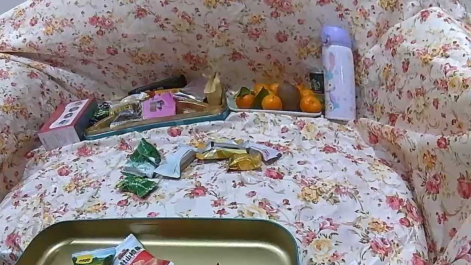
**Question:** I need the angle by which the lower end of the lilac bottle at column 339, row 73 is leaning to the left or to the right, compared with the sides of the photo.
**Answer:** 3° right.

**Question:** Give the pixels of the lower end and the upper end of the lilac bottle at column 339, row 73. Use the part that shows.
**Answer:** column 340, row 120 and column 334, row 26

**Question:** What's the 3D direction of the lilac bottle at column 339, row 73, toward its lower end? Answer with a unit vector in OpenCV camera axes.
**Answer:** [0.02, 1.00, 0.08]

